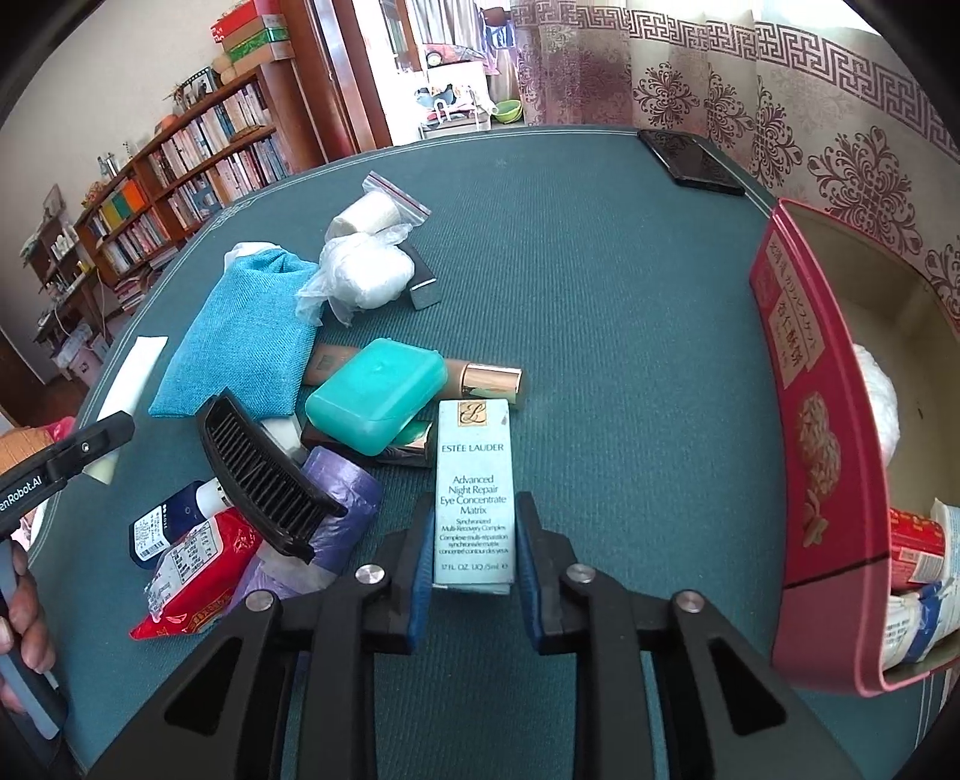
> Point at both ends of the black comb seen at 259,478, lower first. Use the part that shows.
321,550 and 205,401
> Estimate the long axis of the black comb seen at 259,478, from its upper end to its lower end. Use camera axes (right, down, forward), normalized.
x=0.80, y=0.38, z=-0.47
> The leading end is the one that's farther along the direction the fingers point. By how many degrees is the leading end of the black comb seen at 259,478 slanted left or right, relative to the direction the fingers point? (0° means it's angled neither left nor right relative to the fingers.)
left by 55 degrees
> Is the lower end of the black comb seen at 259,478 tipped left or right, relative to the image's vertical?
right
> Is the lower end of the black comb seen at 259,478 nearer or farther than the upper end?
nearer
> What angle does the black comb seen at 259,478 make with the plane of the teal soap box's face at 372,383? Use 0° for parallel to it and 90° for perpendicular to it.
0 degrees
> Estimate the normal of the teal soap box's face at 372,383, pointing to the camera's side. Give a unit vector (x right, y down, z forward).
x=-0.08, y=-0.70, z=-0.71
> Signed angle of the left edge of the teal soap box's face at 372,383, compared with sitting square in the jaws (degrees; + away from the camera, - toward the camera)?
6
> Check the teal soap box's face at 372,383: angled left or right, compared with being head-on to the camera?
left
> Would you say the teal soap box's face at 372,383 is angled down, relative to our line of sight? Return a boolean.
false
